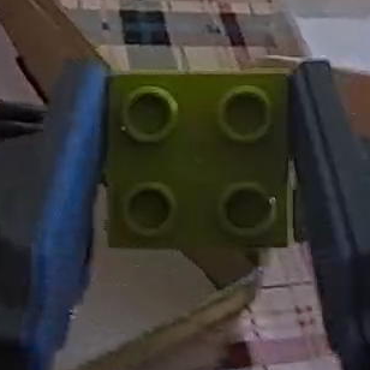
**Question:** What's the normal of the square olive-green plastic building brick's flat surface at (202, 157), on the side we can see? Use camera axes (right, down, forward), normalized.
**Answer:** (-0.04, 0.22, -0.97)

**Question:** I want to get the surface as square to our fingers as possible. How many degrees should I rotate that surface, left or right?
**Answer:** turn it right by 3 deg

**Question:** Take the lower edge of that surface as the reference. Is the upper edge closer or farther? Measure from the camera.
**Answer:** closer

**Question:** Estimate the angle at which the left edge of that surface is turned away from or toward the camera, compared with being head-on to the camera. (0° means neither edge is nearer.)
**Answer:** away by 1 deg

